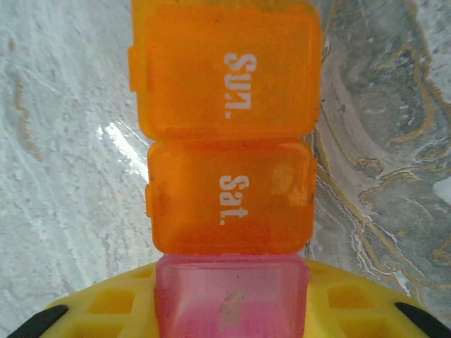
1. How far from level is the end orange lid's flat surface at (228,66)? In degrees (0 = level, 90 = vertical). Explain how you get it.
Normal (right, down, forward): x=-0.03, y=0.19, z=-0.98
Up: x=-0.17, y=0.24, z=-0.96
Result: 9 degrees.
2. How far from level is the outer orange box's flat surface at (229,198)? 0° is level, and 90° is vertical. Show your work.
Normal (right, down, forward): x=-0.03, y=0.16, z=-0.99
Up: x=-0.17, y=0.24, z=-0.96
Result: 9 degrees.
